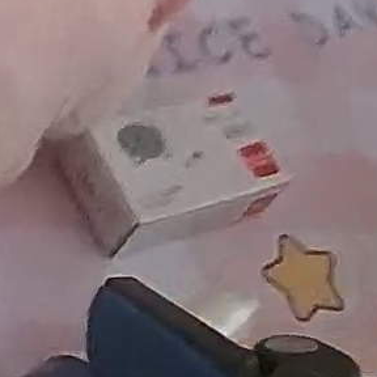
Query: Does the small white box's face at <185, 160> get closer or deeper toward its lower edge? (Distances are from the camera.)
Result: closer
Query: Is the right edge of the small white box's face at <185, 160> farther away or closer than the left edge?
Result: farther away
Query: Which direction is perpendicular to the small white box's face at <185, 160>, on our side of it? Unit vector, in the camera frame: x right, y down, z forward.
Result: x=0.47, y=-0.54, z=-0.70
